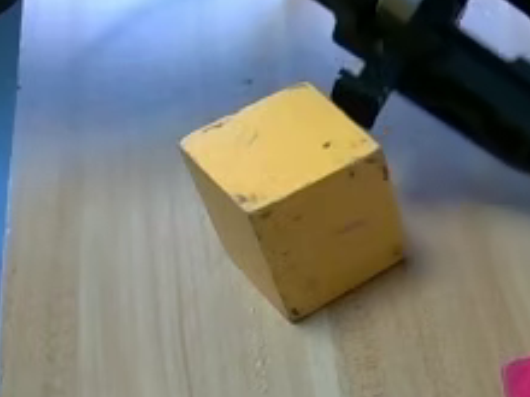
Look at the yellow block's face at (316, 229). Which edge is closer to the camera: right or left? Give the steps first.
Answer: Normal (right, down, forward): x=0.43, y=0.44, z=-0.79
Result: left
